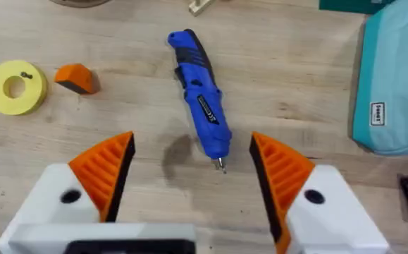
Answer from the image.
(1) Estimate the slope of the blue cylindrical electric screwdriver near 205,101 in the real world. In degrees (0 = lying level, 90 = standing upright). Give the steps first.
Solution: Ends: upper 184,28; lower 225,172
Axis, lower to upper (right, down, forward): (-0.27, -0.96, 0.11)
Up: (0.05, -0.08, -1.00)
Result: 3 degrees
